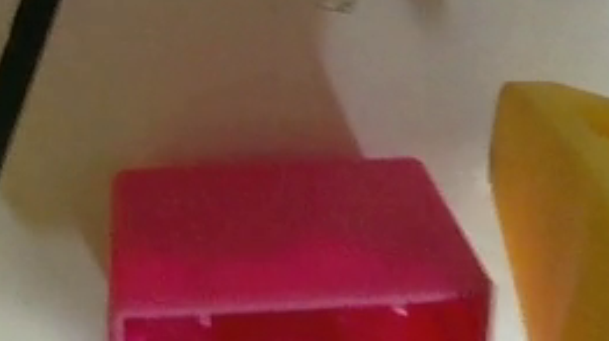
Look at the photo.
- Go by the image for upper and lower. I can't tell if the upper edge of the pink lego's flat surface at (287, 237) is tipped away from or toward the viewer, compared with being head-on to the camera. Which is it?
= Away from the viewer.
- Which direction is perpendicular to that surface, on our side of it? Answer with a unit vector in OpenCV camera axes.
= (0.01, -0.85, -0.53)
